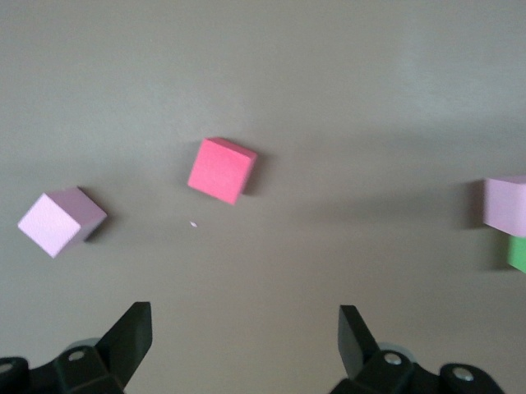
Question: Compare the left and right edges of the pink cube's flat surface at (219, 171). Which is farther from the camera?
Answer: the left edge

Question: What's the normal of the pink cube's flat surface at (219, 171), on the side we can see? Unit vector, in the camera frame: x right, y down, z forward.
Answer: (-0.07, 0.20, -0.98)

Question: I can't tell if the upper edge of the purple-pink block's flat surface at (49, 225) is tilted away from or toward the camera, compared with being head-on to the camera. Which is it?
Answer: toward the camera

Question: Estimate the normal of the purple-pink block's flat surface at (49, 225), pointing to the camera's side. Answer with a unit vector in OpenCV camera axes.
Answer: (-0.07, 0.20, -0.98)

